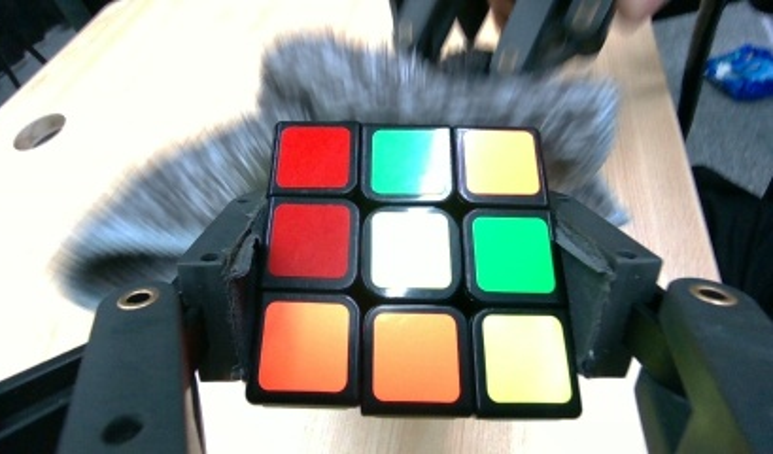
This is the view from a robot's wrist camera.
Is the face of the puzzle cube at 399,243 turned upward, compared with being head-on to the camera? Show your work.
Normal (right, down, forward): x=0.03, y=-0.39, z=-0.92
Result: Yes.
